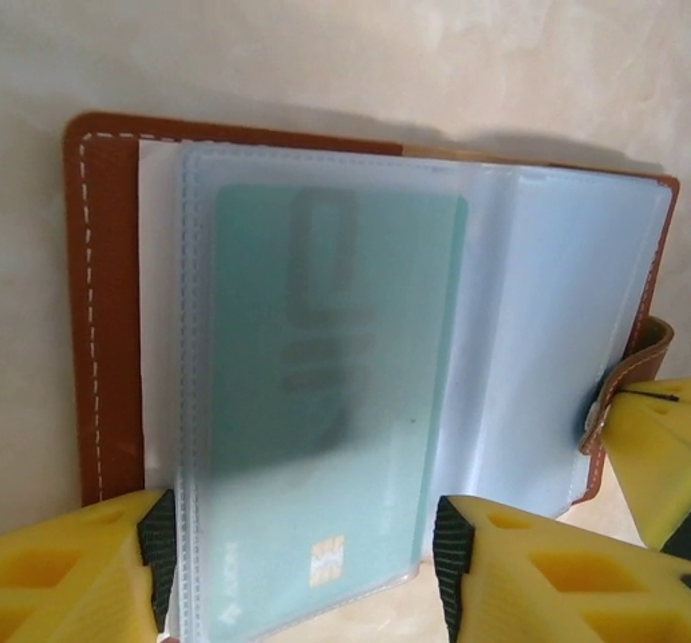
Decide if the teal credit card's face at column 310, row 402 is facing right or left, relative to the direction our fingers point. right
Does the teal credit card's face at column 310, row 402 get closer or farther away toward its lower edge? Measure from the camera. farther away
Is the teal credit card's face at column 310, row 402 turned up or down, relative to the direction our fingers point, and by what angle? up by 9°
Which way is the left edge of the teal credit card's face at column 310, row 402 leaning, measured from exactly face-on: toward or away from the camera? toward the camera
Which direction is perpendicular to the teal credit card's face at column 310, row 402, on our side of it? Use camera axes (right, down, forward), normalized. x=0.57, y=0.25, z=-0.78
